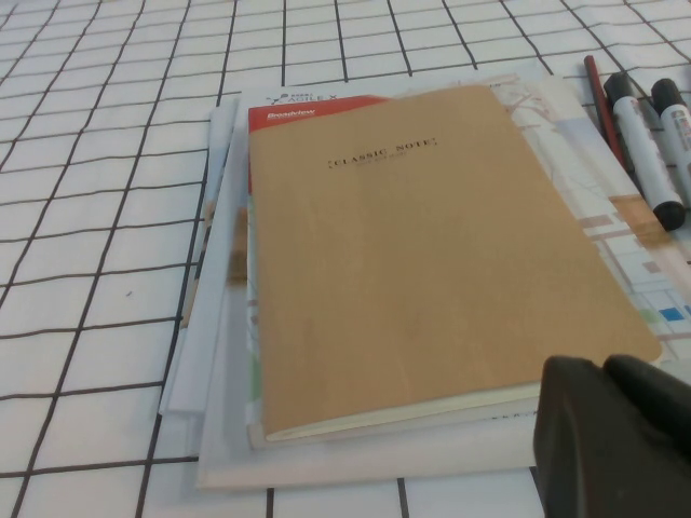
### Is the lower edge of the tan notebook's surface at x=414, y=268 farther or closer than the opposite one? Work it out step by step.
Normal (right, down, forward): (-0.13, -0.73, -0.67)
Result: closer

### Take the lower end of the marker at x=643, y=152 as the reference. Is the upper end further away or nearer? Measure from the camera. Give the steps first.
Ends: upper x=612, y=75; lower x=675, y=229
Axis, lower to upper (right, down, forward): (0.11, -0.66, 0.75)
Result: further away

